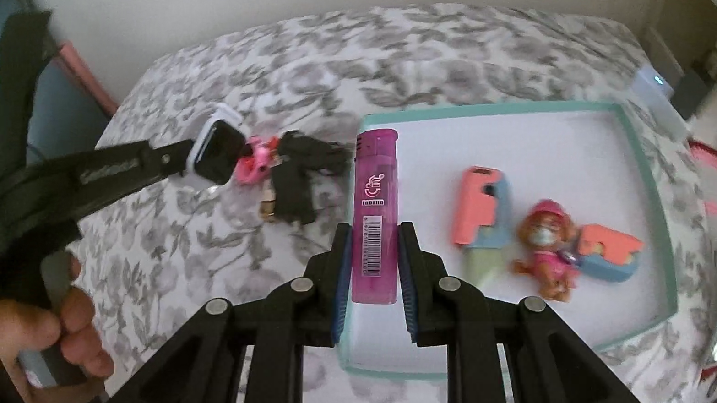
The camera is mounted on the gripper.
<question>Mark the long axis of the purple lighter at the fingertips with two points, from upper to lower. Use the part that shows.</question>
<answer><378, 128> and <372, 303></answer>
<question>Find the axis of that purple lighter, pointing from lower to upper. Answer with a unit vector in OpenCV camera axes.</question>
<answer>[0.05, -0.98, 0.18]</answer>
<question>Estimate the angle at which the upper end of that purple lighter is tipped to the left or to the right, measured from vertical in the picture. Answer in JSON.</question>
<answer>{"direction": "right", "degrees": 2}</answer>
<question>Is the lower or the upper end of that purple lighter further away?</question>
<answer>the upper end</answer>
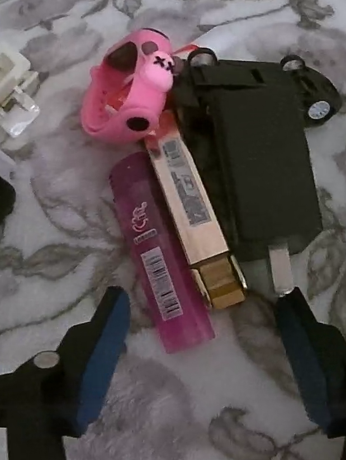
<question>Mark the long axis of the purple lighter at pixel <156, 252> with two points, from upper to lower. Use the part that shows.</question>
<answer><125, 156> and <191, 346></answer>
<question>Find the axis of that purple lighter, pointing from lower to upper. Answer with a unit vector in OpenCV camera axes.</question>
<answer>[-0.33, -0.89, 0.32]</answer>
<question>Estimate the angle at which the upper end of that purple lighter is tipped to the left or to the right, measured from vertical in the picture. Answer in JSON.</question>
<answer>{"direction": "left", "degrees": 19}</answer>
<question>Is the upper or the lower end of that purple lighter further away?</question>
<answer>the upper end</answer>
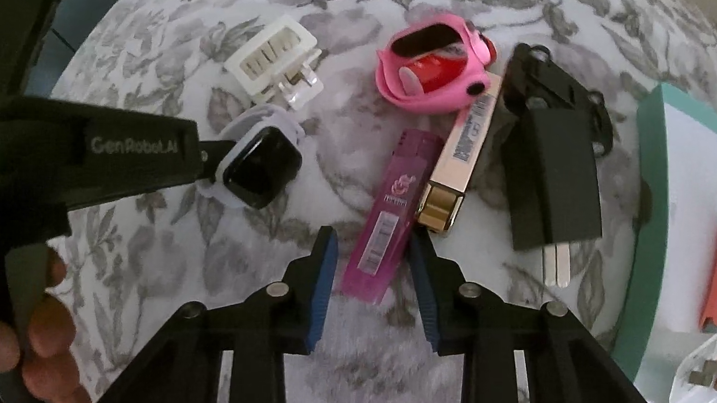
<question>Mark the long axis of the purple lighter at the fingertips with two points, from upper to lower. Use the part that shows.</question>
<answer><424, 130> and <358, 299></answer>
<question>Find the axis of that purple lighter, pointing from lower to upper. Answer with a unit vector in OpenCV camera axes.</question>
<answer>[0.38, -0.91, 0.14]</answer>
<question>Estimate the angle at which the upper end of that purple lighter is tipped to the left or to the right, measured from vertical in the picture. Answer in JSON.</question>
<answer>{"direction": "right", "degrees": 22}</answer>
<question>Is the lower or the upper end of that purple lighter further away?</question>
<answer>the upper end</answer>
